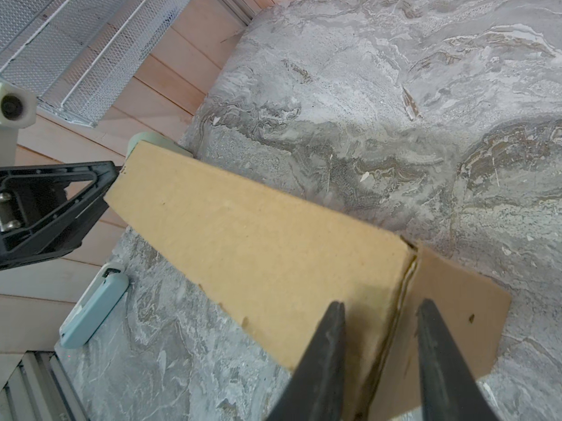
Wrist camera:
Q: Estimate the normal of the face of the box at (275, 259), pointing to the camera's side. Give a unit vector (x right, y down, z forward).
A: x=-0.73, y=-0.30, z=-0.62
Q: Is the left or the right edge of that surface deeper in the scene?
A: Left
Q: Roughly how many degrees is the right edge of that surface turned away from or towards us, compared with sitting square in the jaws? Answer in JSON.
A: {"direction": "towards", "degrees": 32}
